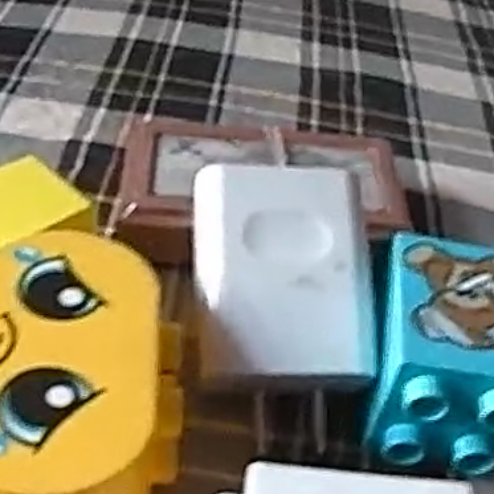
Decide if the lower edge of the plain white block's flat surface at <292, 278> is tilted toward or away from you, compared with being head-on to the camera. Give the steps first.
Normal (right, down, forward): x=0.09, y=-0.40, z=-0.91
Result: toward me
